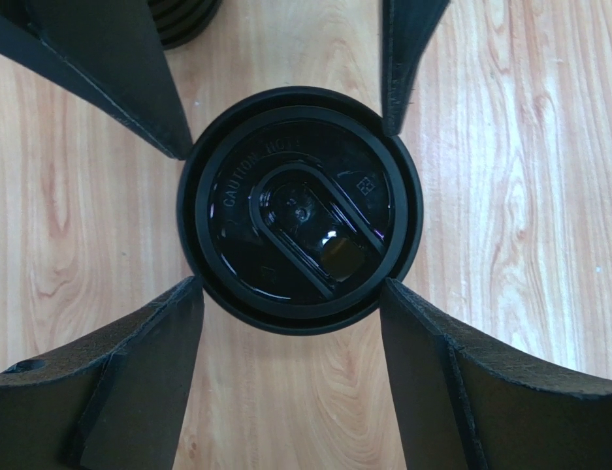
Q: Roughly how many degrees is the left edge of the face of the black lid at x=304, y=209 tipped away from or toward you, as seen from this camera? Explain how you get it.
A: Normal (right, down, forward): (-0.03, -0.02, -1.00)
Result: Away by 2°.
